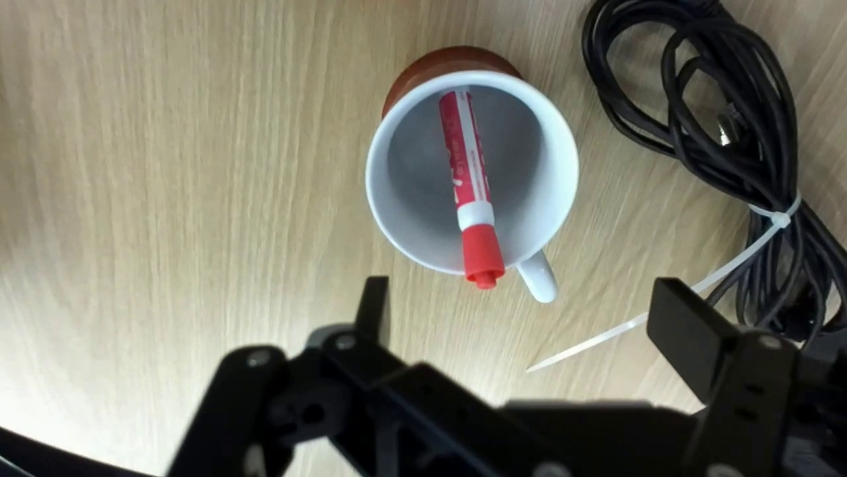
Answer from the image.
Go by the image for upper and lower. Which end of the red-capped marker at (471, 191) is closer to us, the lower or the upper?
lower

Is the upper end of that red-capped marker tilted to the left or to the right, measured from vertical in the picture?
left

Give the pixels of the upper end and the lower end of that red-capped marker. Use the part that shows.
(454, 90) and (487, 288)

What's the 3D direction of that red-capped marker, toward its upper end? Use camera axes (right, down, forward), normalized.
x=-0.10, y=-0.91, z=0.40

